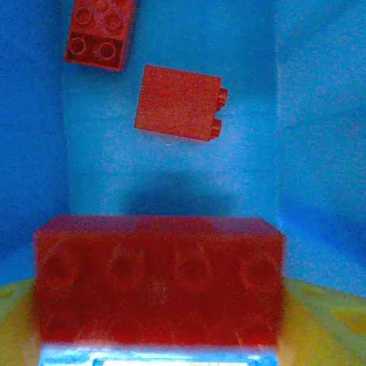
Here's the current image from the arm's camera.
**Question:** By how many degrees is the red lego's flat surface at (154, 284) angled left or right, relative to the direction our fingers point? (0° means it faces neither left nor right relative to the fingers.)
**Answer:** 1° left.

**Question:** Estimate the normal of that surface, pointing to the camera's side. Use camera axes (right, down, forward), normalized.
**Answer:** (0.08, 0.06, -1.00)

